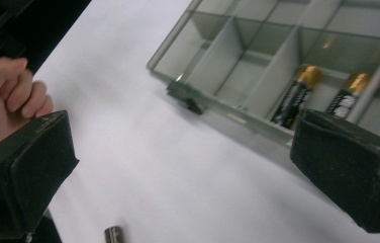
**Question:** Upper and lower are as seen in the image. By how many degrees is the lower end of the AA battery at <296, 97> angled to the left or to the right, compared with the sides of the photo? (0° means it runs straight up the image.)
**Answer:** 30° left

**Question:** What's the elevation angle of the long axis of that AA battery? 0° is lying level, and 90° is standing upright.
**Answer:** 3°

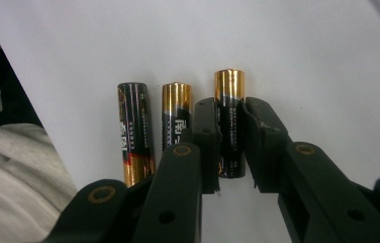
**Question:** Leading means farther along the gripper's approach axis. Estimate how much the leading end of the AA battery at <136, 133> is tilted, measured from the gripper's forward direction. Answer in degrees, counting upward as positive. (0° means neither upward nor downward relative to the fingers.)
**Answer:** 75

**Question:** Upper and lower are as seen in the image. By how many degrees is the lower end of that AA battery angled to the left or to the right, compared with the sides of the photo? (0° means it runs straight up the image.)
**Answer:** 5° right

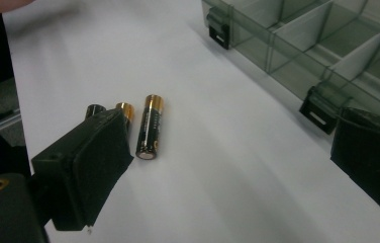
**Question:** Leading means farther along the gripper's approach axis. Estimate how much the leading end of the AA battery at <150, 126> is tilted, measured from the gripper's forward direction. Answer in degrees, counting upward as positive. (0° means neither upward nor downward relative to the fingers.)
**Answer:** 40

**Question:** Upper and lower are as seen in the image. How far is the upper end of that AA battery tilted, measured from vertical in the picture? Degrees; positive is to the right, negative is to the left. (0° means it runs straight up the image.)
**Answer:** 9

